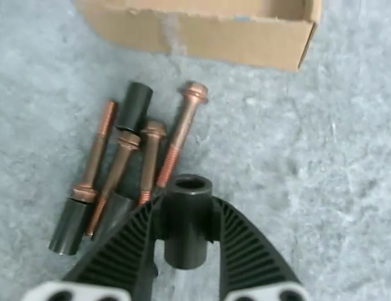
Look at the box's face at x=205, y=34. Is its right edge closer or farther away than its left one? closer
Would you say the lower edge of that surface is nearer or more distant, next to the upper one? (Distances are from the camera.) more distant
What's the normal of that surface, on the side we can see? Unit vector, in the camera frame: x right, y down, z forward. [-0.23, 0.96, -0.15]
